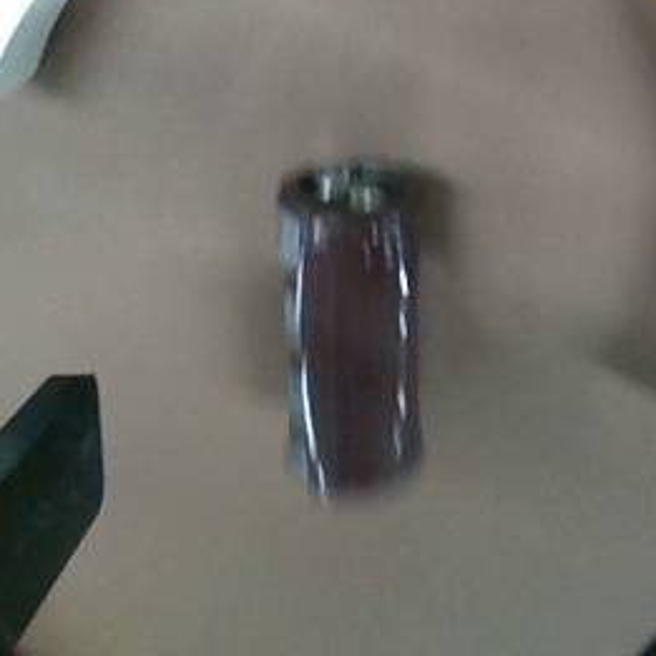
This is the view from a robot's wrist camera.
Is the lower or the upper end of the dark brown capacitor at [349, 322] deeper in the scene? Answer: The lower end.
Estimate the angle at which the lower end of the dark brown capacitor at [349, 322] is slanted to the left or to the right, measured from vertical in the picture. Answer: To the right by 3 degrees.
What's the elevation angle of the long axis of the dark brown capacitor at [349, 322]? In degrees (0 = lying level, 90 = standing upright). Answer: 4 degrees.
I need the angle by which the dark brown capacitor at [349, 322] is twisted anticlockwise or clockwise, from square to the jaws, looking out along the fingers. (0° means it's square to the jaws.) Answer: 0 degrees.
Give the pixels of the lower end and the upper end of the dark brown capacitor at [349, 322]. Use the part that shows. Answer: [357, 494] and [342, 162]
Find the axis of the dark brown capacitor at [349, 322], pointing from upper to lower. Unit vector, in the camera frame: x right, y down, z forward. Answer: [0.06, 0.90, 0.43]
